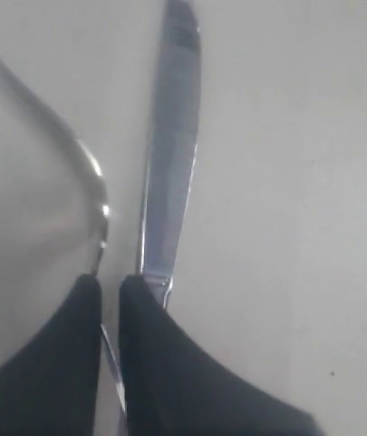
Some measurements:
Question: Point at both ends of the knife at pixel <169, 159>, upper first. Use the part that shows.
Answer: <188, 0> and <152, 305>

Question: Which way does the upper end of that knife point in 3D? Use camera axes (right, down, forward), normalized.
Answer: (0.12, -0.99, 0.04)

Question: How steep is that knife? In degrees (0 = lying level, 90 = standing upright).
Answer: 1°

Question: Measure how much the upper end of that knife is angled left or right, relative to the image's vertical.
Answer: right by 7°

